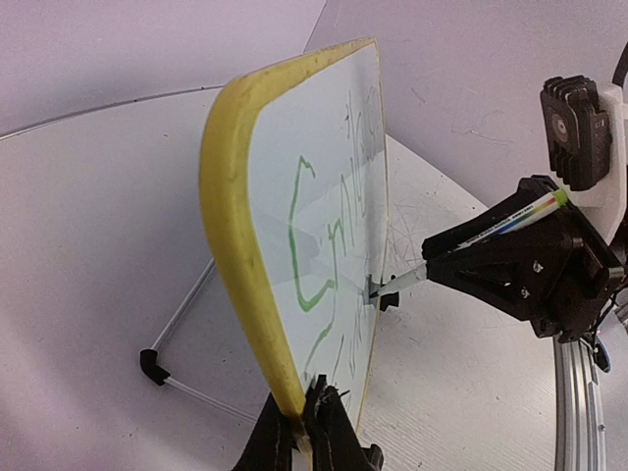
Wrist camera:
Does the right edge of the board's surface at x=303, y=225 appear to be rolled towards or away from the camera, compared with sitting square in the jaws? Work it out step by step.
Normal (right, down, forward): x=0.96, y=0.03, z=-0.29
Line between the fingertips: x=1.00, y=0.00, z=0.02
Result: Away from the camera.
